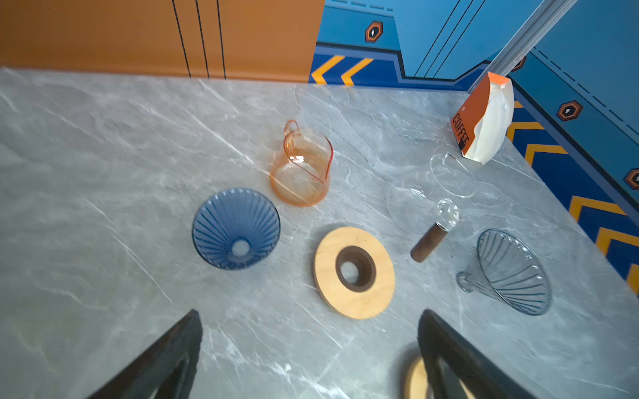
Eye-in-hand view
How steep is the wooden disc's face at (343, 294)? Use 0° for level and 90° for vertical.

1 deg

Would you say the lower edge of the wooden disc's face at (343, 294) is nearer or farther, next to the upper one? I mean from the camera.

nearer

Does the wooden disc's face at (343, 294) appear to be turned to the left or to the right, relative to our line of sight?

to the right

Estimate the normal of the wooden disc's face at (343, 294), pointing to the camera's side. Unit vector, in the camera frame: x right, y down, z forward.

(0.26, -0.51, -0.82)

